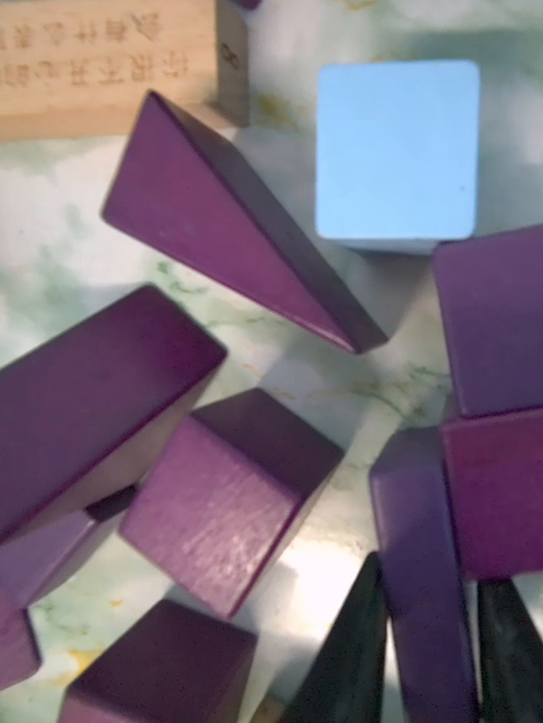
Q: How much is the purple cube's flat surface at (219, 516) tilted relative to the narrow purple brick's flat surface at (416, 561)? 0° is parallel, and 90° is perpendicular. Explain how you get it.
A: Normal (right, down, forward): x=-0.35, y=0.08, z=-0.93
Other normal: x=-0.40, y=0.11, z=-0.91
Result: 4 deg
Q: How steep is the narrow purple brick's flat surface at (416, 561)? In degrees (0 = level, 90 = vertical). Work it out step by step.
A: Normal (right, down, forward): x=-0.40, y=0.11, z=-0.91
Up: x=-0.39, y=0.10, z=-0.91
Result: 1 deg
